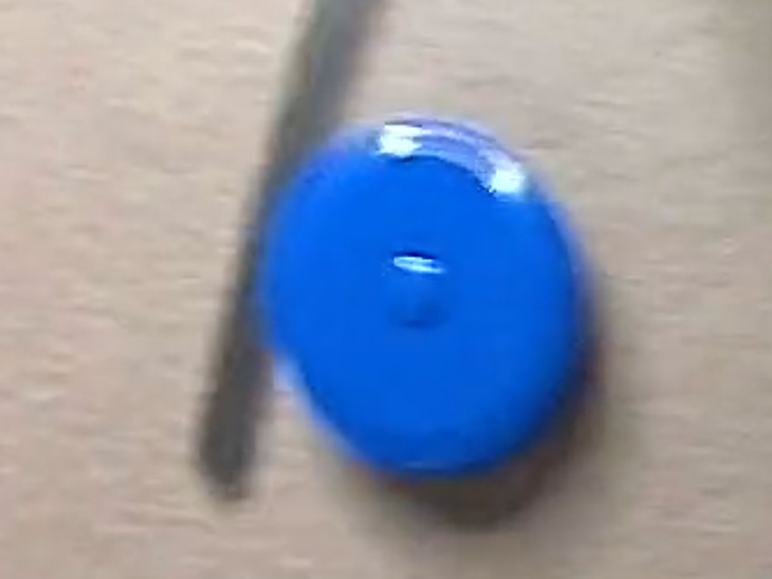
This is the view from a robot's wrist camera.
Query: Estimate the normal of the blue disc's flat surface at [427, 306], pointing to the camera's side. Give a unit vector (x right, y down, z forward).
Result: x=-0.36, y=-0.19, z=-0.91
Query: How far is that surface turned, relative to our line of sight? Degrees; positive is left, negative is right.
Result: 20
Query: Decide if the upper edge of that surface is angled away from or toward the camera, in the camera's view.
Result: Away from the camera
